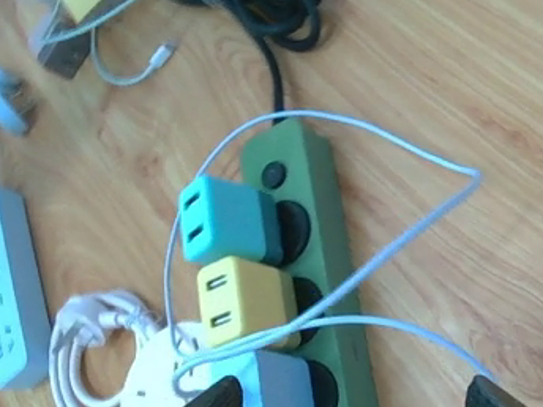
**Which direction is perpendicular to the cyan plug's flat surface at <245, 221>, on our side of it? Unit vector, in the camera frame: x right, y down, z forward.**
[0.63, -0.42, -0.65]

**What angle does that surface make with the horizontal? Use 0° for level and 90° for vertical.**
78°

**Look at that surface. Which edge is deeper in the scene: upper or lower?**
Upper

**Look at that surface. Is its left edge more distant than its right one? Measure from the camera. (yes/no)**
No

